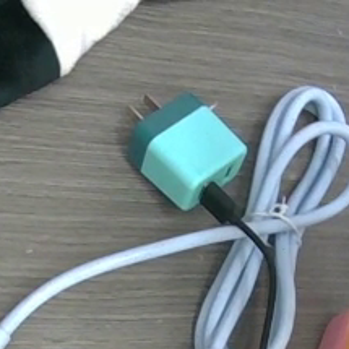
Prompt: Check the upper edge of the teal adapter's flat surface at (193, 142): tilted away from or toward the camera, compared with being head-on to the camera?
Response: Away

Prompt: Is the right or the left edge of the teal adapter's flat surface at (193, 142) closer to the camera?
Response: Left

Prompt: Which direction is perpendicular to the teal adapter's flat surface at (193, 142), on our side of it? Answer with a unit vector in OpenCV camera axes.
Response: x=0.24, y=-0.55, z=-0.80

